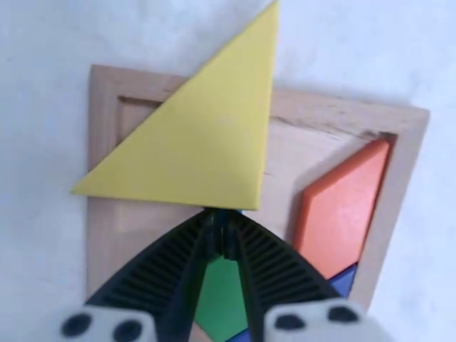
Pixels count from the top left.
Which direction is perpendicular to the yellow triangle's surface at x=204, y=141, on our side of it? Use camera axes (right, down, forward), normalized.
(0.00, 0.19, -0.98)
